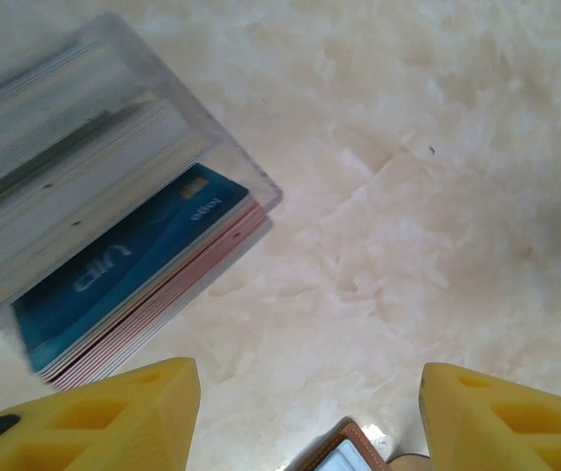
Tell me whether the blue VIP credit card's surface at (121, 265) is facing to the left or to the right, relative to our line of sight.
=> to the left
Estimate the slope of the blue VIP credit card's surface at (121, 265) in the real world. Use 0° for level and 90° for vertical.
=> 53 deg
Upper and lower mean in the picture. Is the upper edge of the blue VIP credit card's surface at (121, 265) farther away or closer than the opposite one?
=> farther away
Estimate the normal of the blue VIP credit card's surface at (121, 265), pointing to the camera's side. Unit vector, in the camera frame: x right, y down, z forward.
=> [-0.32, -0.64, -0.70]
